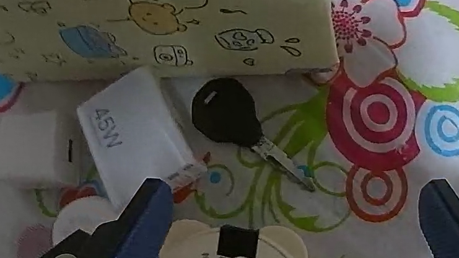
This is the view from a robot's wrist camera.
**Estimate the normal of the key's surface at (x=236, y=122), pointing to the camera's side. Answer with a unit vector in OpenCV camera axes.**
x=-0.22, y=-0.20, z=-0.96

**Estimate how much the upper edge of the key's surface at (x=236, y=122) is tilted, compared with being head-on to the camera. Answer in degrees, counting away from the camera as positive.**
13

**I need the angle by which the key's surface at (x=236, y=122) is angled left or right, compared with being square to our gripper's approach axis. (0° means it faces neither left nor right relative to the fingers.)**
4 degrees left

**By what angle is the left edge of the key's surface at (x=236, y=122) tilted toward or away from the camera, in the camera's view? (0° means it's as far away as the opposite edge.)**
12 degrees away from the camera

